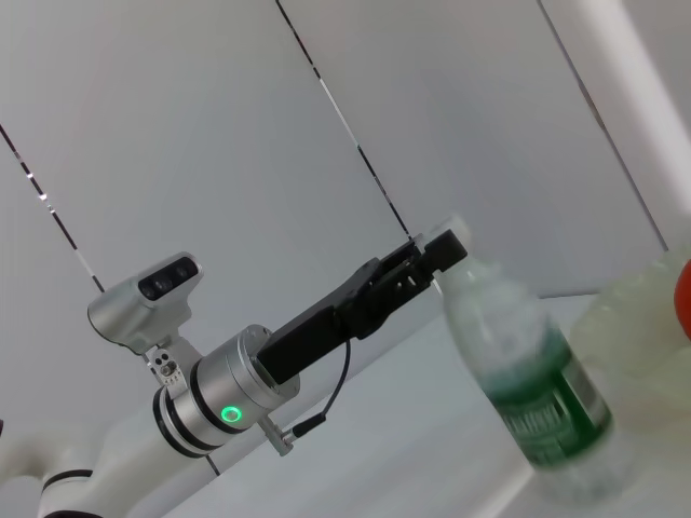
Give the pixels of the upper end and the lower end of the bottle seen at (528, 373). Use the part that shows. (462, 259) and (602, 501)
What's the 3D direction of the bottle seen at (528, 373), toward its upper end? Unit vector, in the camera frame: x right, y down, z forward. (-0.49, -0.87, 0.03)
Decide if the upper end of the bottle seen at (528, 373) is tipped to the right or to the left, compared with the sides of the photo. left
